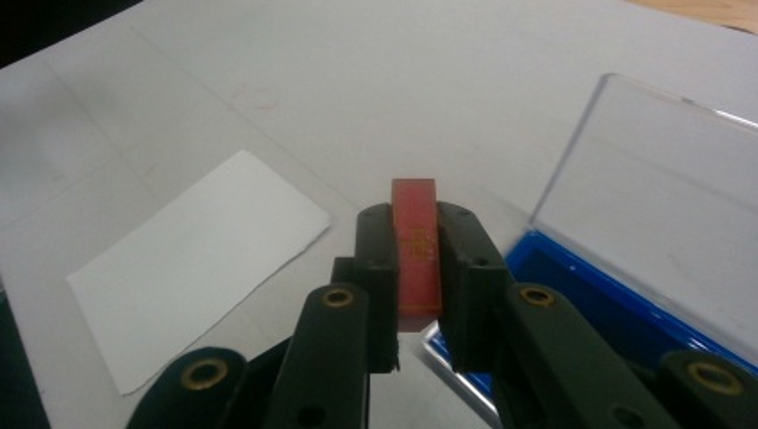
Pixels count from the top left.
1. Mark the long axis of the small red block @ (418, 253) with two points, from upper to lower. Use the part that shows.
(413, 178) and (424, 331)
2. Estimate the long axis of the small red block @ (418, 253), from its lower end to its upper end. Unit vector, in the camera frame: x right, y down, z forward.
(-0.02, -0.89, 0.46)
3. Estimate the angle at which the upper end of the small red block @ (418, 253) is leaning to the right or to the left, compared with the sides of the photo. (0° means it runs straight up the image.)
to the left by 4 degrees
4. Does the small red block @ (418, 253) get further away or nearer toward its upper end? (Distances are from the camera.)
further away
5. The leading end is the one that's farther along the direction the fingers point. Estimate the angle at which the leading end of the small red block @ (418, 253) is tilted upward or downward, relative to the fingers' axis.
upward by 44 degrees
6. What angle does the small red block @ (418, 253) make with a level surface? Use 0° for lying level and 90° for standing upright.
7 degrees
